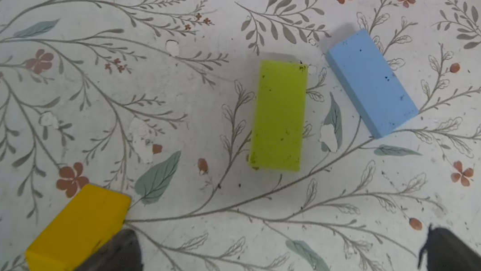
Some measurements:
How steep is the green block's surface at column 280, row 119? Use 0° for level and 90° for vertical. 1°
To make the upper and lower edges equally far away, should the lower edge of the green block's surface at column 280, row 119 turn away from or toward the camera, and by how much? turn it 8° away from the camera
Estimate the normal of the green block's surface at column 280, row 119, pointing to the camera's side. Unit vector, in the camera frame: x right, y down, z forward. (-0.13, -0.09, -0.99)
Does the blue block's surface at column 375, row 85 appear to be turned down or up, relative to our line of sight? up
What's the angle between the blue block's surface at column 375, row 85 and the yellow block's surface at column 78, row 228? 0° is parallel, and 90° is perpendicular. 46°
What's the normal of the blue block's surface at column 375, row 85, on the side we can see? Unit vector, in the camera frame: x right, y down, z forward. (-0.14, -0.08, -0.99)
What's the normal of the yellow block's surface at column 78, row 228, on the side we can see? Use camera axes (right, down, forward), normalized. (0.09, -0.75, -0.65)
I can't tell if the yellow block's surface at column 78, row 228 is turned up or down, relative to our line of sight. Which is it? up
